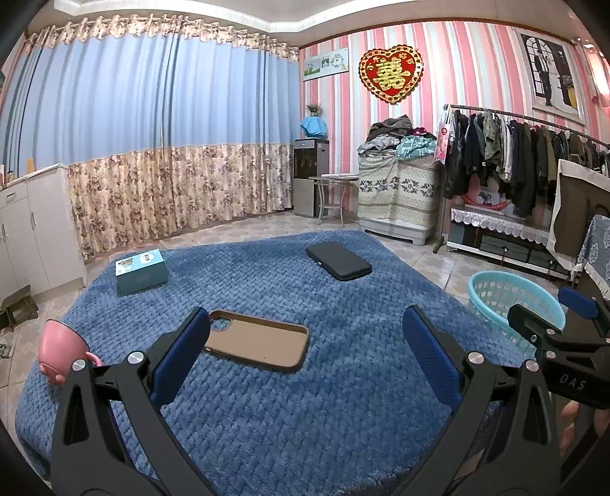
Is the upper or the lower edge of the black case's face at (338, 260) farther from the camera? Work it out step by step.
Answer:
Normal (right, down, forward): x=-0.05, y=-0.90, z=-0.44
Result: Upper
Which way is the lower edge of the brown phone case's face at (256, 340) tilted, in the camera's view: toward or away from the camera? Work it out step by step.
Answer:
Normal (right, down, forward): x=-0.01, y=-0.93, z=-0.37
Result: Toward
